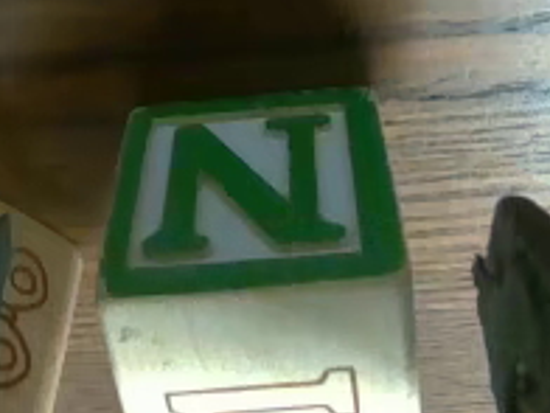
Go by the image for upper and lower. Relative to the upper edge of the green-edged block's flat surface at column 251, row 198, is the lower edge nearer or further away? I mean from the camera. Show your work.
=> Normal (right, down, forward): [-0.09, -0.72, -0.69]
Result: nearer
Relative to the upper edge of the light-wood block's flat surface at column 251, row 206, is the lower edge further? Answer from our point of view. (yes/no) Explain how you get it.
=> Normal (right, down, forward): [-0.09, -0.72, -0.69]
Result: no
